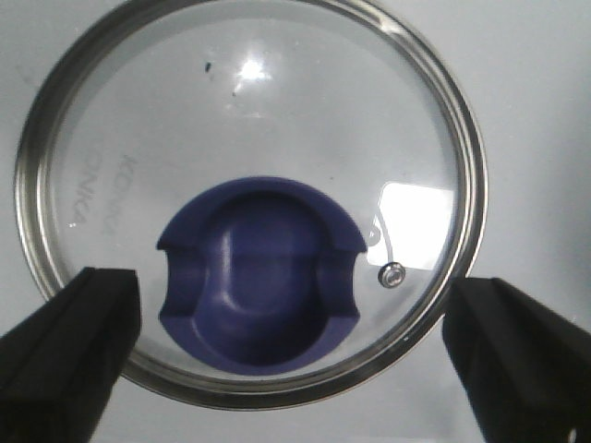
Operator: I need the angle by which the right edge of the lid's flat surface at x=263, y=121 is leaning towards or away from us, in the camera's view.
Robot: 0°
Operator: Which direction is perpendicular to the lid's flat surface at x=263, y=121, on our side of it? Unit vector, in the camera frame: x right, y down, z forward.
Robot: (0.07, 0.35, -0.93)
